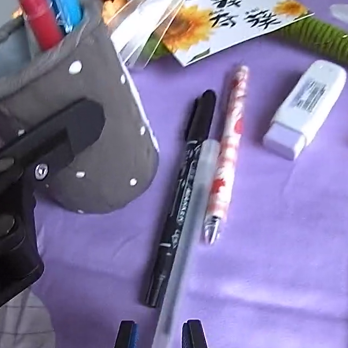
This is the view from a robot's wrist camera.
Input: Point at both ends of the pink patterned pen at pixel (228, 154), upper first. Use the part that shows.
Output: (243, 65) and (210, 243)
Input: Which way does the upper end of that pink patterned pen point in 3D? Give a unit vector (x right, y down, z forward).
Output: x=0.23, y=-0.82, z=0.53
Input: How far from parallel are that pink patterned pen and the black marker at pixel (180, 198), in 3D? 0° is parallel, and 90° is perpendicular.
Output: 1 degree
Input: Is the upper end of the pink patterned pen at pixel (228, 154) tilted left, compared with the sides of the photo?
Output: Nope
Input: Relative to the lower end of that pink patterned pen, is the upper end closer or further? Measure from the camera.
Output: Further
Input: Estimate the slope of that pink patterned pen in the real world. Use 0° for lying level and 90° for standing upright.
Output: 0 degrees
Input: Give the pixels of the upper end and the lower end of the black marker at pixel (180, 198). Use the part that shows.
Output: (208, 89) and (152, 307)
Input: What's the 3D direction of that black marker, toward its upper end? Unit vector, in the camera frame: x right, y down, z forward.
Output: x=0.23, y=-0.83, z=0.51
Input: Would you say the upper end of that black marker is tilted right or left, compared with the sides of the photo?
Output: Right
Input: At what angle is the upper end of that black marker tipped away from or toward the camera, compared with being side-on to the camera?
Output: 31 degrees away
